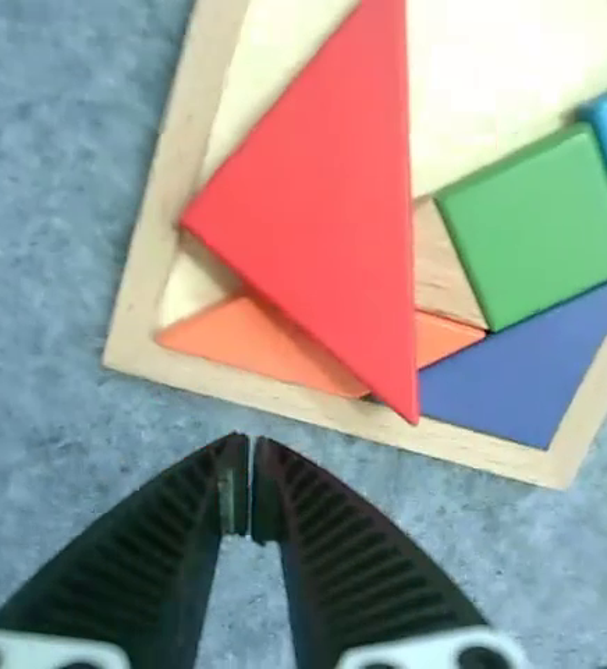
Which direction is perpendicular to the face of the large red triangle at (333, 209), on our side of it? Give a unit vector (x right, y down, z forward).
(0.03, 0.21, -0.98)
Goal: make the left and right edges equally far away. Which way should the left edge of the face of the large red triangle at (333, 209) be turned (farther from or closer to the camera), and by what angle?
Turn it 4 degrees farther from the camera
